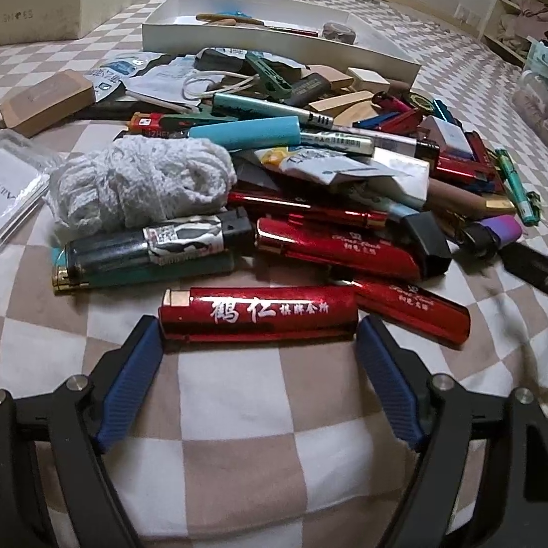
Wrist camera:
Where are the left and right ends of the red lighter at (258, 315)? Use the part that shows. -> (158, 316) and (357, 309)
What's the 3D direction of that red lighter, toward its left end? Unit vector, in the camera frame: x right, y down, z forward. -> x=-0.97, y=0.02, z=-0.22
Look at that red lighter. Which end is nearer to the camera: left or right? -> left
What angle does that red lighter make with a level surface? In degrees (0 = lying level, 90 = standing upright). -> 0°
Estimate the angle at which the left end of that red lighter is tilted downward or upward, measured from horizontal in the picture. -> 2° down
